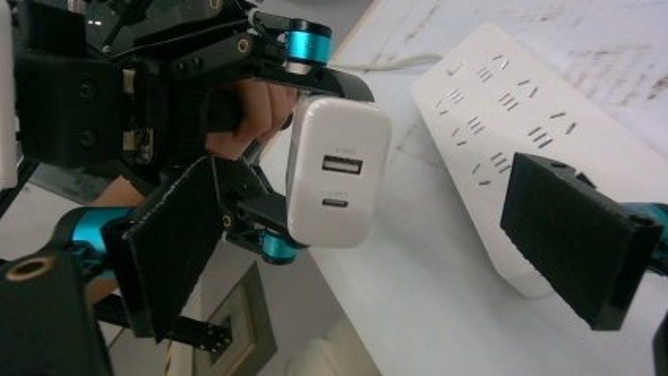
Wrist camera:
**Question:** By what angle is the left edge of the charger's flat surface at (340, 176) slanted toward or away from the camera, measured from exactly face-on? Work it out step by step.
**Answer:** Normal (right, down, forward): (0.05, 0.30, -0.95)
Result: 4° toward

